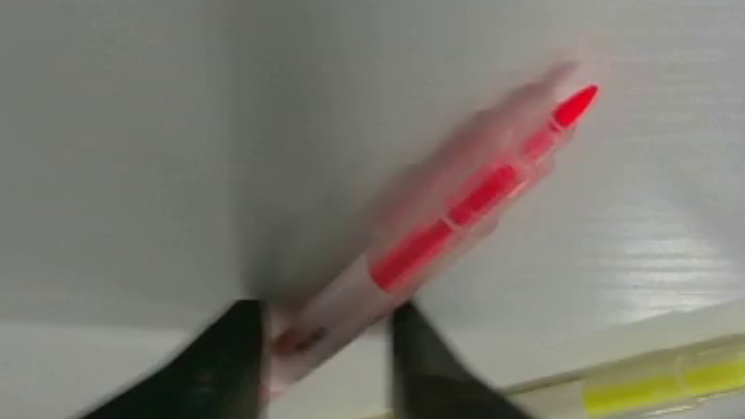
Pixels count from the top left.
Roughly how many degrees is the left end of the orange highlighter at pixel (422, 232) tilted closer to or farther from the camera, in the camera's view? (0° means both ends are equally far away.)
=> farther from the camera by 47°
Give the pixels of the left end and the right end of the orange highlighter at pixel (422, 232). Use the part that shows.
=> (262, 385) and (586, 75)
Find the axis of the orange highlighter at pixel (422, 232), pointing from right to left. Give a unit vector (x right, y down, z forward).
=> [-0.48, 0.52, 0.71]
